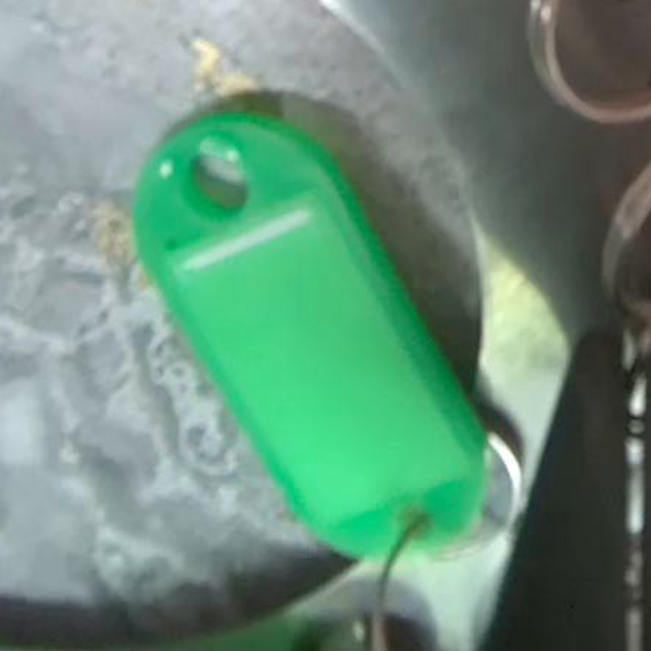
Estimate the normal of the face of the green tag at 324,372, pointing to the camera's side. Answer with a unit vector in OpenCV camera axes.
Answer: [-0.17, 0.65, -0.74]
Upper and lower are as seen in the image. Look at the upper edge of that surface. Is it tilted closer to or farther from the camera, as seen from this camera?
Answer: Closer to the camera
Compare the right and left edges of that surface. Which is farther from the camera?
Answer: The left edge
